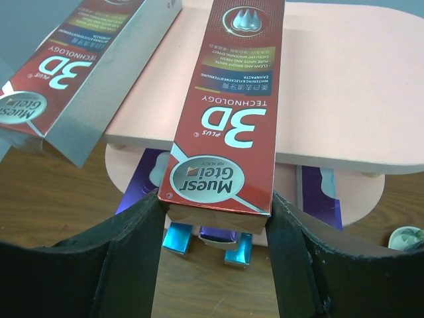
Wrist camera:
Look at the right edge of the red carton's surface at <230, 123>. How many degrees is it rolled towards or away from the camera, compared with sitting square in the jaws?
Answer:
towards by 3°
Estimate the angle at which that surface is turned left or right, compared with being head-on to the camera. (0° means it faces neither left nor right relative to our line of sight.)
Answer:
left by 1°
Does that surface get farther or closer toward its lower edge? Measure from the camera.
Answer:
closer
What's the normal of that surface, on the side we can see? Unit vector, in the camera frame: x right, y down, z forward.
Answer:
(-0.08, -0.47, -0.88)
